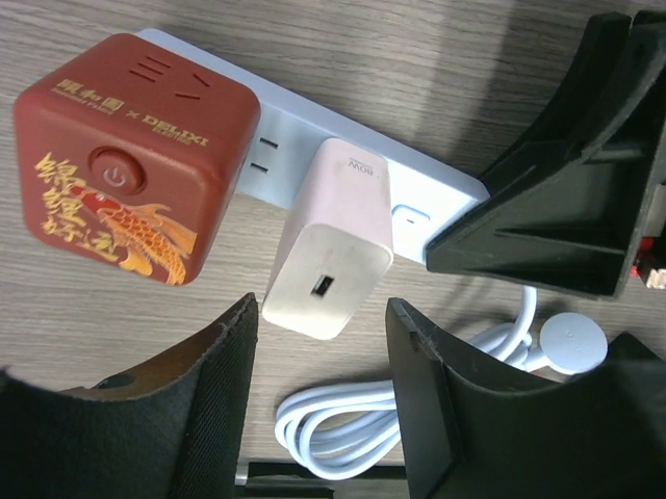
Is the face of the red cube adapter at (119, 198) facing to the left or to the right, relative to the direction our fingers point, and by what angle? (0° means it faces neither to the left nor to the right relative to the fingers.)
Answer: 3 deg left
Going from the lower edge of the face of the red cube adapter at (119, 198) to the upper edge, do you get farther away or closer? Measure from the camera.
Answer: Closer
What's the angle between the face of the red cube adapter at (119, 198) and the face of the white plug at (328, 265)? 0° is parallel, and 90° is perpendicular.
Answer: 2 deg
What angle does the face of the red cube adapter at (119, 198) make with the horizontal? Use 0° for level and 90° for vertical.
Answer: 14 deg
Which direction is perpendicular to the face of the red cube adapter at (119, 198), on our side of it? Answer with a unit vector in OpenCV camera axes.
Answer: [-0.03, 0.60, -0.80]
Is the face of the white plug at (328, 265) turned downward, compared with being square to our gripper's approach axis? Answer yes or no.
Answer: No
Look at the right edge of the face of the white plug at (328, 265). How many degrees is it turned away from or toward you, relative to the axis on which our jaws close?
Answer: 3 deg toward
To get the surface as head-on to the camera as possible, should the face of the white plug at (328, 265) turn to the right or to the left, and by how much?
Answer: Turn it 4 deg right
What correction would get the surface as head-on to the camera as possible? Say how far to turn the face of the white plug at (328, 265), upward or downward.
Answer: Turn it 37 deg up
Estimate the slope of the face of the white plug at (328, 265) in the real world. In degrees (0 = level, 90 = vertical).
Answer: 12 deg
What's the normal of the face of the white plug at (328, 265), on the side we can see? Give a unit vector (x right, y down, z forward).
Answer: [-0.05, 0.57, -0.82]
